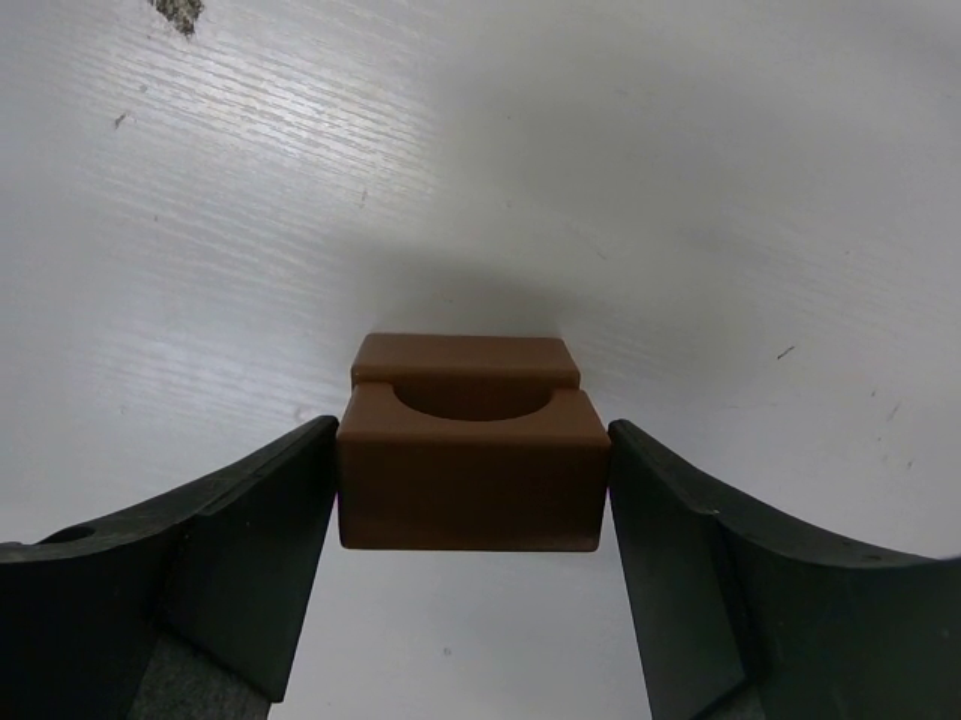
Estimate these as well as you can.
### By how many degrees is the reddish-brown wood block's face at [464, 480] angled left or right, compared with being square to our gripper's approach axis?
right by 5°

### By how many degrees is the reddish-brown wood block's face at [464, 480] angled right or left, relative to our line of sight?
right by 1°

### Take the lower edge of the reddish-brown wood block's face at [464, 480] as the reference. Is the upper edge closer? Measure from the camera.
yes

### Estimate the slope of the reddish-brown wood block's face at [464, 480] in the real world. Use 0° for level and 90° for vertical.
2°

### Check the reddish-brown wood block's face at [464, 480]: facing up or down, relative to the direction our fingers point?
up

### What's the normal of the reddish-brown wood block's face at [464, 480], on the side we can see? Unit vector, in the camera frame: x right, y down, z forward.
x=0.04, y=0.32, z=-0.95

